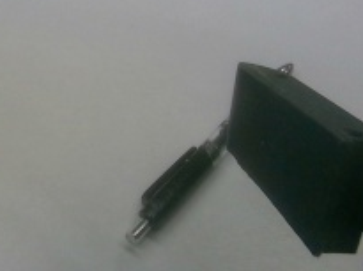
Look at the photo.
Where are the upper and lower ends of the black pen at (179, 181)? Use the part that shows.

(232, 125) and (126, 237)

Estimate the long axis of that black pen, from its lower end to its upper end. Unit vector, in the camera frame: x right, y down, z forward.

(0.58, -0.57, 0.58)

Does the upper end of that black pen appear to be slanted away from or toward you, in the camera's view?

away

